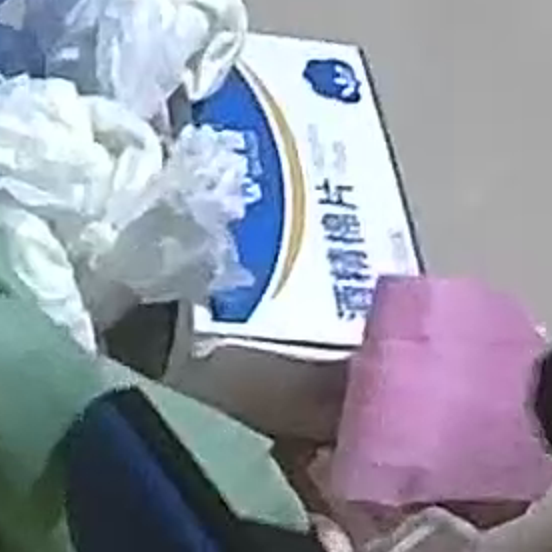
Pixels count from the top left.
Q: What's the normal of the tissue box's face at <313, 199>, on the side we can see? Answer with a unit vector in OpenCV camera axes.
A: [0.29, -0.67, -0.68]
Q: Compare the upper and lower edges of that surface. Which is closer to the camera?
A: The lower edge.
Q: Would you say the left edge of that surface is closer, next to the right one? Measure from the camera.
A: Yes.
